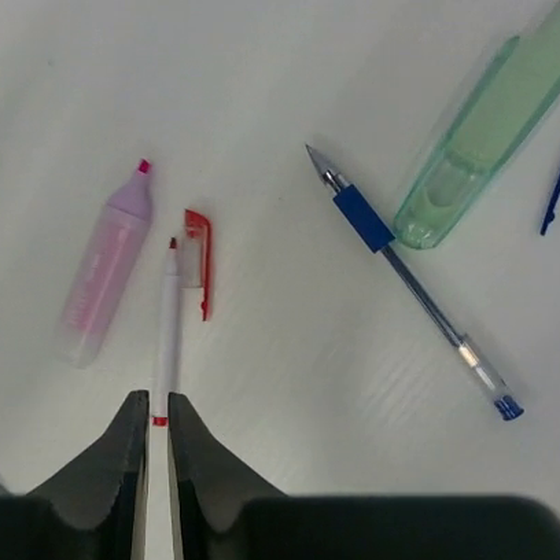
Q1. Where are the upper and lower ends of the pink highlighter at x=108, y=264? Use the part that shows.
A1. x=149, y=162 and x=69, y=363

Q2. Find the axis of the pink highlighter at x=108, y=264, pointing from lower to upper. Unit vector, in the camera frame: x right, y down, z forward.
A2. (0.40, -0.92, 0.02)

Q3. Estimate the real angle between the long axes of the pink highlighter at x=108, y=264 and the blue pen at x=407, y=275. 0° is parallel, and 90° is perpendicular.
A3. 60°

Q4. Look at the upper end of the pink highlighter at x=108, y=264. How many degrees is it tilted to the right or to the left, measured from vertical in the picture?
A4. 22° right

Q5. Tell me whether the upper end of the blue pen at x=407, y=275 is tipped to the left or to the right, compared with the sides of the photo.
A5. left

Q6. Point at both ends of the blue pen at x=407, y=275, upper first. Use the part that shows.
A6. x=307, y=146 and x=516, y=418

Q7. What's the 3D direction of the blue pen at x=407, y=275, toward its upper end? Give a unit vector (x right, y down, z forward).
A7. (-0.59, -0.80, 0.05)

